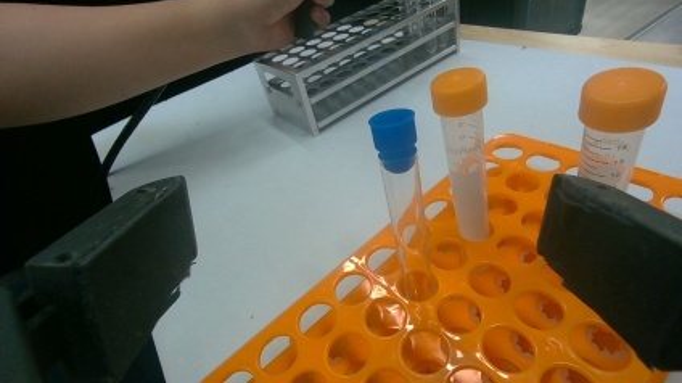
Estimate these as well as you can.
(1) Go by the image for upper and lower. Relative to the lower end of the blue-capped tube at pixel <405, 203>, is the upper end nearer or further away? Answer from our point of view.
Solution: Nearer
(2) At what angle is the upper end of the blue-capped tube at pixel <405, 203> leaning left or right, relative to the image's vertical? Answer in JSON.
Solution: {"direction": "left", "degrees": 9}
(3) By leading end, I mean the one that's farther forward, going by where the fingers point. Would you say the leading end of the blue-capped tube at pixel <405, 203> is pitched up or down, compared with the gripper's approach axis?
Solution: Down
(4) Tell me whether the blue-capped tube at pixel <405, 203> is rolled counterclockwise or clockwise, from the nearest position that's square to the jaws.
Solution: Counterclockwise
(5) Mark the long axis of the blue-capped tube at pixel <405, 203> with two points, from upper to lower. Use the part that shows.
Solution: <390, 110> and <420, 300>
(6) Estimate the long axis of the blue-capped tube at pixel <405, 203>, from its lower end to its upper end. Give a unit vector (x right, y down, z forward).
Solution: [-0.22, -0.80, -0.56]
